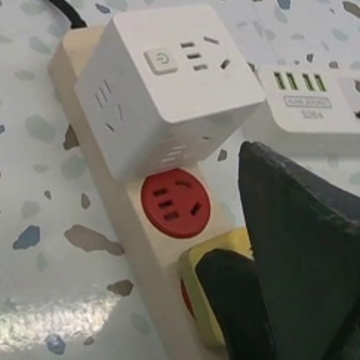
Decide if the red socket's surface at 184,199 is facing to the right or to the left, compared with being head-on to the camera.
right
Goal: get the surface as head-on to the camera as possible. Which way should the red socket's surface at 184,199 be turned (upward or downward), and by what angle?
turn it down by 26 deg
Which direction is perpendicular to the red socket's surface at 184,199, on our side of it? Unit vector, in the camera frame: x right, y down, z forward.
[0.41, -0.42, -0.81]
